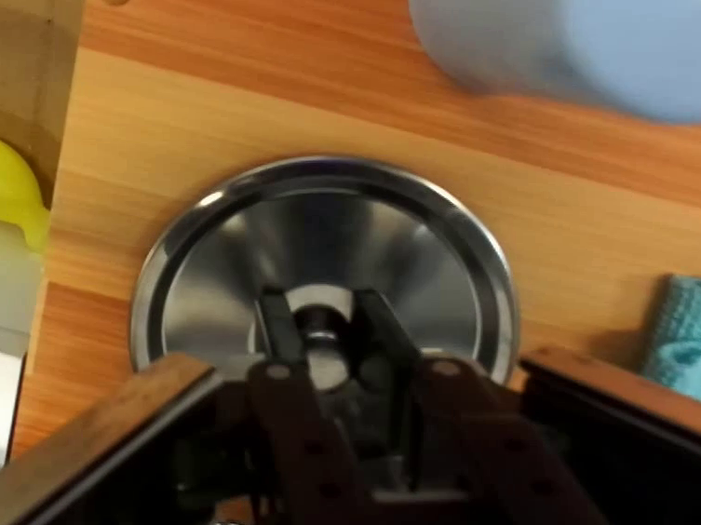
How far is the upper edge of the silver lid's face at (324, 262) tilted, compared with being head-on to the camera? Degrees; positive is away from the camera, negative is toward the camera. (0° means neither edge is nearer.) -20
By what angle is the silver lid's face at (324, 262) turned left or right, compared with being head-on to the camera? 5° right
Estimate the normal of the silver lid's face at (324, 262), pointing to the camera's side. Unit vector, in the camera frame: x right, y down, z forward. (0.12, 0.34, -0.93)
